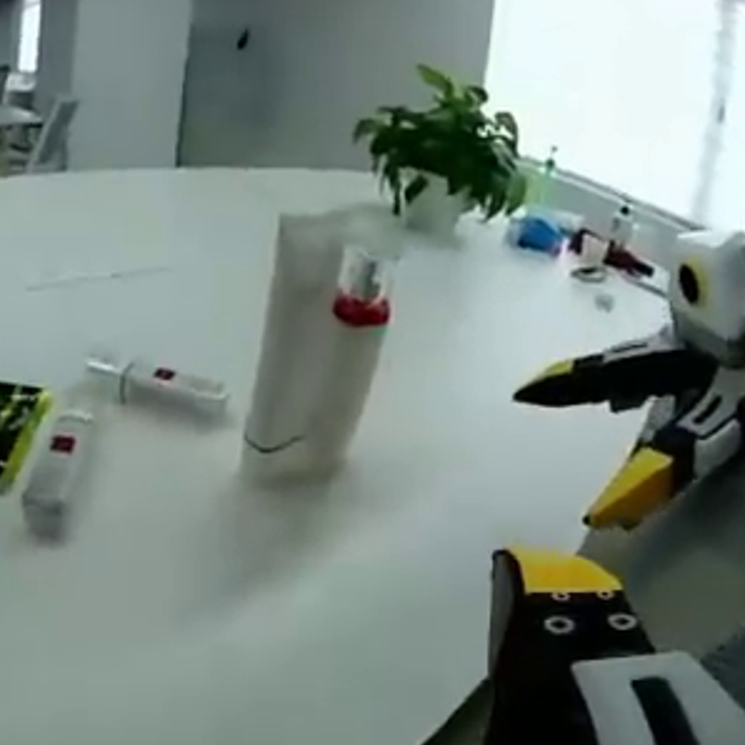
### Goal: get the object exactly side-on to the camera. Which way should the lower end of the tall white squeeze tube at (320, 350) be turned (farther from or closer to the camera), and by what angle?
Turn it 30° closer to the camera.

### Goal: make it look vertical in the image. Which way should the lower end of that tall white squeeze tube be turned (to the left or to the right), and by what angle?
Turn it 8° right.

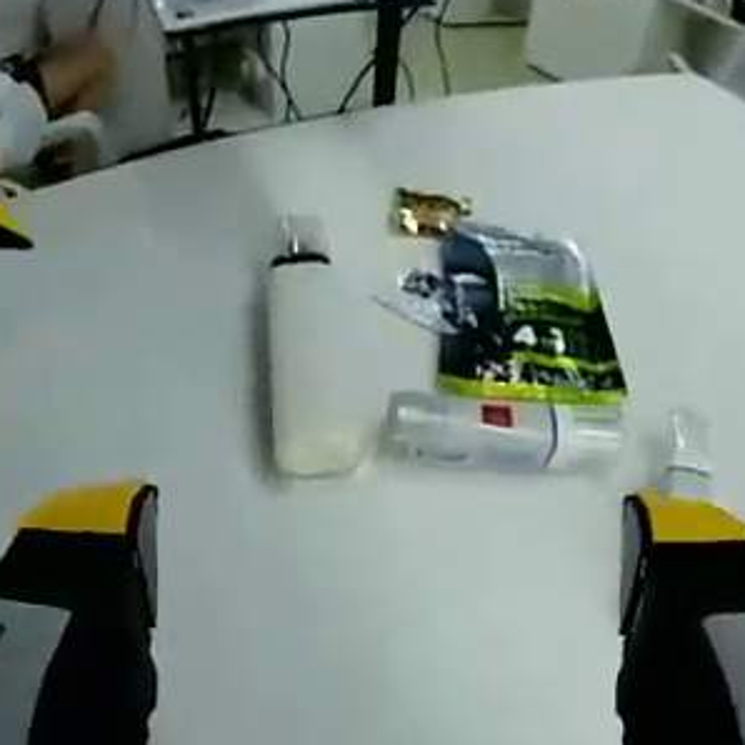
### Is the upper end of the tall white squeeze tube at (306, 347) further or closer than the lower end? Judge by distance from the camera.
Further.

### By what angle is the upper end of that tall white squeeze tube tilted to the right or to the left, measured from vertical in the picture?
4° left.

